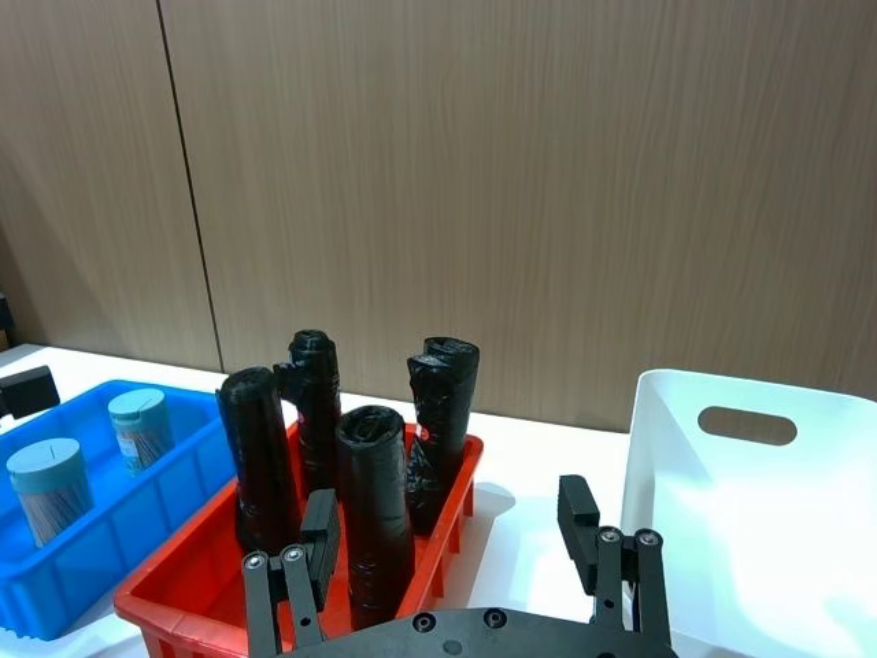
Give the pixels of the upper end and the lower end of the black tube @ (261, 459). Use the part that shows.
(248, 368) and (275, 554)

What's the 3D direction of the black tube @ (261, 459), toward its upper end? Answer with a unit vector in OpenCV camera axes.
[-0.02, -0.95, -0.31]

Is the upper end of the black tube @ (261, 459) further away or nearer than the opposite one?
Nearer

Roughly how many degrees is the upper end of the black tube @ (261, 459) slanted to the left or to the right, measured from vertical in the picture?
8 deg left

